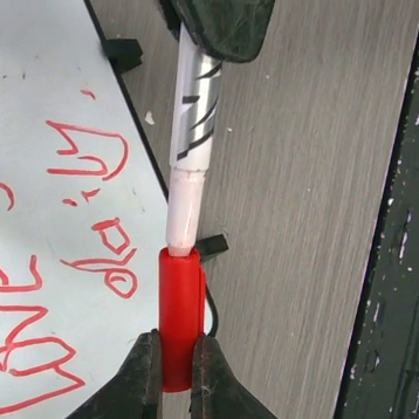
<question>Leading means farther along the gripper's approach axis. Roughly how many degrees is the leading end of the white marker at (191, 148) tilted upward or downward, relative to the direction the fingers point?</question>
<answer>70 degrees up</answer>
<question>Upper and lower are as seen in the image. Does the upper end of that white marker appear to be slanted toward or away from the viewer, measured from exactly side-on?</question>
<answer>toward</answer>
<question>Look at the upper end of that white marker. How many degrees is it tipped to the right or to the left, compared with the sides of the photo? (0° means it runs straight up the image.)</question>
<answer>6 degrees right</answer>
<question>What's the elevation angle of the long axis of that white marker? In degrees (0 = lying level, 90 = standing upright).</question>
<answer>25 degrees</answer>
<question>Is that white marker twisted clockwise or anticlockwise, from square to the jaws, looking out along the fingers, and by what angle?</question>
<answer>6 degrees clockwise</answer>
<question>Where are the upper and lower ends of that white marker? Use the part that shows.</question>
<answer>(204, 28) and (178, 256)</answer>
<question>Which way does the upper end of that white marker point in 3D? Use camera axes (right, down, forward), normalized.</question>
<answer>[0.13, -0.92, -0.36]</answer>
